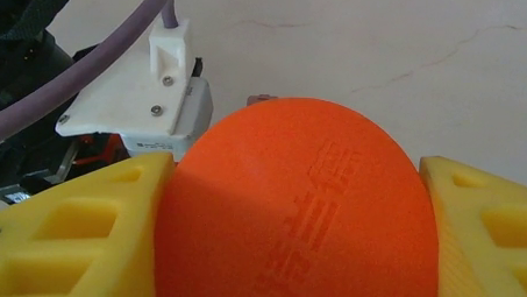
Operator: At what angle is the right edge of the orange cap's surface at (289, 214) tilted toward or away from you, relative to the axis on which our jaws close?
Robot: away by 2 degrees
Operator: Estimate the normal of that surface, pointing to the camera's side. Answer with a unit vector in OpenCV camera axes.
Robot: x=-0.02, y=-0.27, z=-0.96
